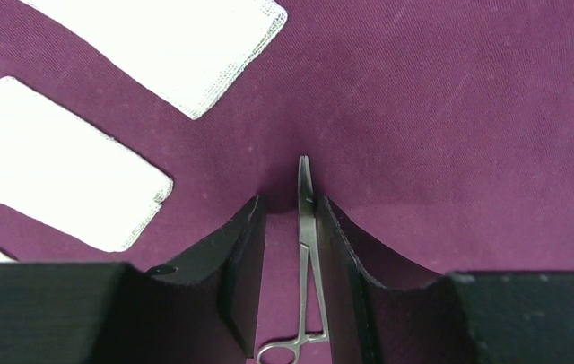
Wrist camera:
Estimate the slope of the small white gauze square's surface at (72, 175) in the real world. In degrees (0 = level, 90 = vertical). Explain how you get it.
Normal (right, down, forward): (0.06, 0.51, -0.86)
Up: (0.06, 0.51, -0.86)
Result: 0°.
